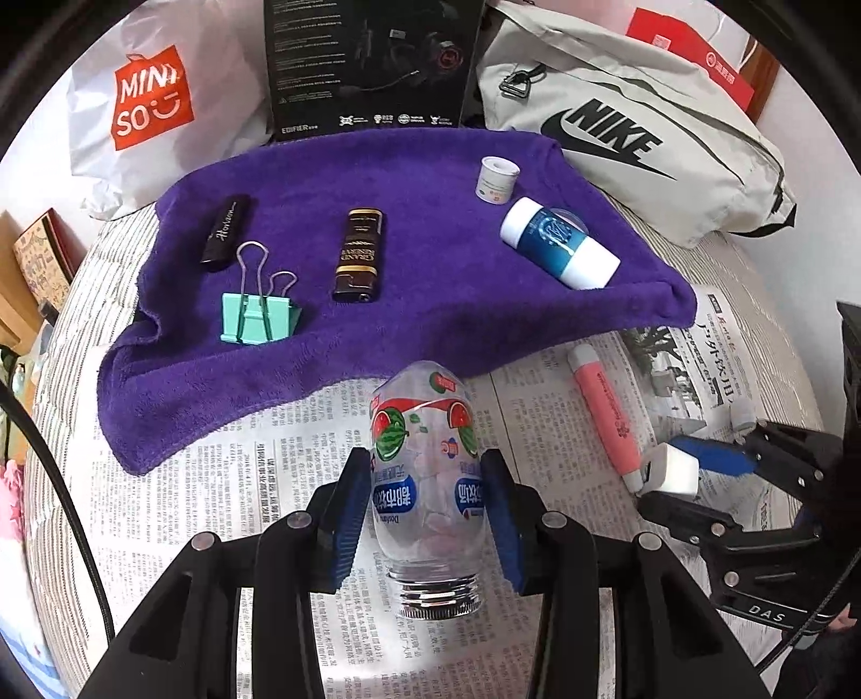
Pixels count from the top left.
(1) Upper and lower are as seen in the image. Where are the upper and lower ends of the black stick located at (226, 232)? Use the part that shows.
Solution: (243, 193) and (210, 272)
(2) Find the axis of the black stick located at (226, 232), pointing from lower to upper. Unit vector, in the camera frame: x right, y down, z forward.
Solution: [-0.12, -0.87, 0.48]
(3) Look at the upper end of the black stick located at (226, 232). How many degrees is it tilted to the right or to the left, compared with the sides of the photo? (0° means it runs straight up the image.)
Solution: To the right by 23°.
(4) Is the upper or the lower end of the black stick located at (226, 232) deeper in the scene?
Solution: The upper end.
